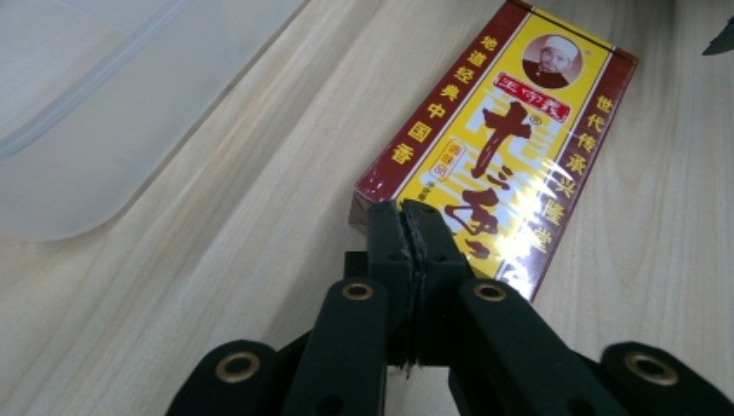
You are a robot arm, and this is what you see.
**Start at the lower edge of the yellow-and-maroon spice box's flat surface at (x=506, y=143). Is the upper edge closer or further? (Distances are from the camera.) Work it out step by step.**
Normal (right, down, forward): x=0.10, y=-0.42, z=-0.90
Result: Further

